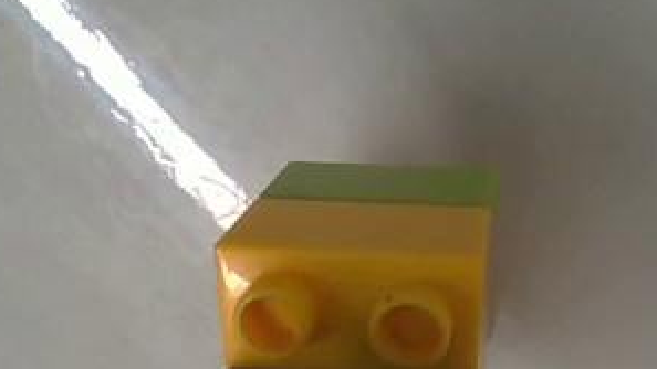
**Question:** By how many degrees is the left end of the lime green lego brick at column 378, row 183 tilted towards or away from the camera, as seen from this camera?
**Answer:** Away from the camera by 4°

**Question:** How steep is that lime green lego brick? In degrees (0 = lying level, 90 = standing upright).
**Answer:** 4°

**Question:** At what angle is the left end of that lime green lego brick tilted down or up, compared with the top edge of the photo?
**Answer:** Up by 2°

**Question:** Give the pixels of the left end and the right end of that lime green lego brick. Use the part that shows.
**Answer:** column 262, row 179 and column 495, row 189

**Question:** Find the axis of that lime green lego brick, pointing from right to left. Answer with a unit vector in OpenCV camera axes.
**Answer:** x=-0.99, y=-0.04, z=0.13

